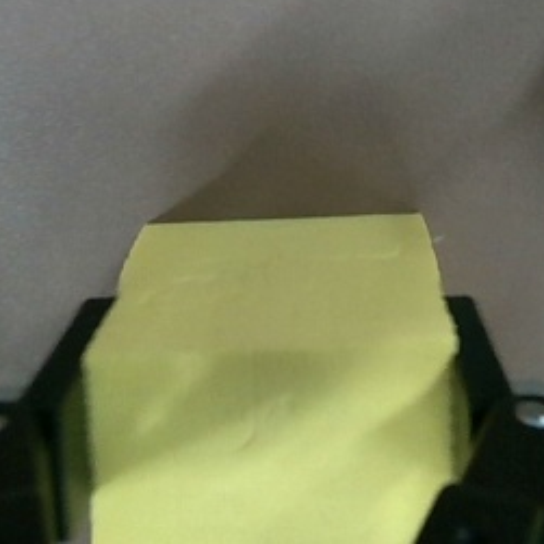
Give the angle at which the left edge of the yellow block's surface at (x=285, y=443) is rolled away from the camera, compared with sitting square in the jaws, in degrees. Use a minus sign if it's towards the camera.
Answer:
-1
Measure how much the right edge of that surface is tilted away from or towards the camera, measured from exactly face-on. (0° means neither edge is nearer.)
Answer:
towards by 2 deg
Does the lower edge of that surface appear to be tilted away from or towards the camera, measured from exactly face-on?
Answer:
away
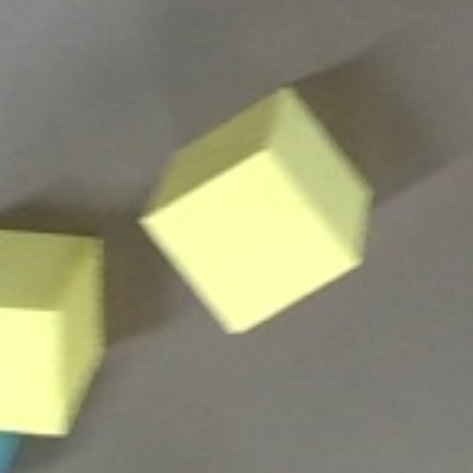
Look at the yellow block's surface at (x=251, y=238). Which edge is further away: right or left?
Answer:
left
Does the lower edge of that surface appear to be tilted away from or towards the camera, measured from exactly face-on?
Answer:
away
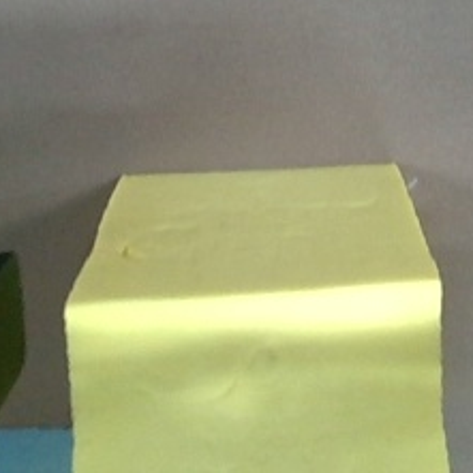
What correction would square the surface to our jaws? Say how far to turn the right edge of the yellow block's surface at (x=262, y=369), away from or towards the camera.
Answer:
turn it towards the camera by 6 deg
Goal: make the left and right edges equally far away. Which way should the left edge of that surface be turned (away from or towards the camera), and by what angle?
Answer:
turn it away from the camera by 3 deg
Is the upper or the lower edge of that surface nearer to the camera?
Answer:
upper
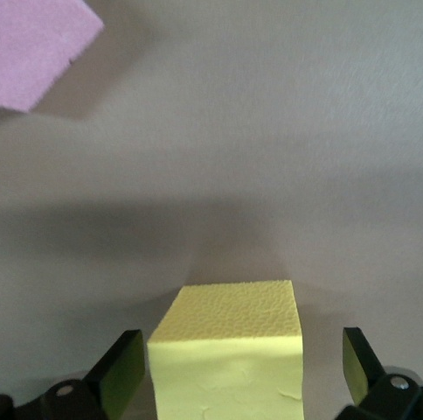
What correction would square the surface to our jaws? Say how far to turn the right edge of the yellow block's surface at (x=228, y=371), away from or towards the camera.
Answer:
0 deg
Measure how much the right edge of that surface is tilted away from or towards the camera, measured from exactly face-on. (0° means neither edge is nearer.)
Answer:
towards by 6 deg
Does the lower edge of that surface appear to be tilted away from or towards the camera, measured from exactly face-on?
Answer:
away
